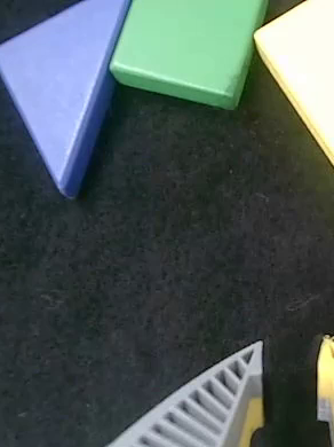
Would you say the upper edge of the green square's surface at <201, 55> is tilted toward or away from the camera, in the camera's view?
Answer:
Away
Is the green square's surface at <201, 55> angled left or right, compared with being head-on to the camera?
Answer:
Left
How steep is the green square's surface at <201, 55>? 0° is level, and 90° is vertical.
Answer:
2°
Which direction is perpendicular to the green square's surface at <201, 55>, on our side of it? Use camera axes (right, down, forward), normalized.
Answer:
x=-0.22, y=-0.19, z=-0.96
